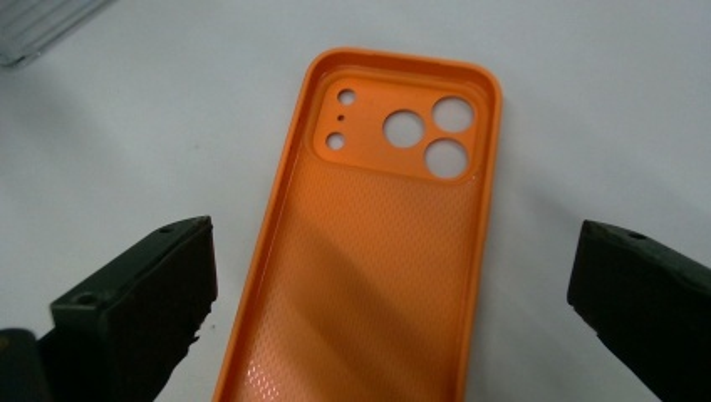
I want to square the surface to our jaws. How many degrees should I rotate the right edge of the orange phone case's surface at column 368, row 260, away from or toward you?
Turn it 6° away from me.
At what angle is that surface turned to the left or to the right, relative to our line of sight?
4° left.
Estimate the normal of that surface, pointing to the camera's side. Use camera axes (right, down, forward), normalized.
[-0.09, -0.29, -0.95]
